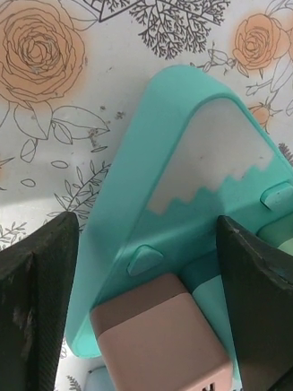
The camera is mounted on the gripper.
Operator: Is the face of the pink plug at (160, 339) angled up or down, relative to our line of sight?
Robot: up
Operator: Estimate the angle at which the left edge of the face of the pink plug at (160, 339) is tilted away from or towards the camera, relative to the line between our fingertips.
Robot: away by 8°
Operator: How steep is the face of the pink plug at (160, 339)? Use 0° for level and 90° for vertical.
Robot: 74°
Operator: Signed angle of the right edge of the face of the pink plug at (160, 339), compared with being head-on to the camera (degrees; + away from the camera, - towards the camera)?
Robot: -7
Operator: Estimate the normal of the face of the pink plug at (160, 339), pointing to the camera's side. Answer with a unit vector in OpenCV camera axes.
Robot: [-0.14, -0.68, -0.72]
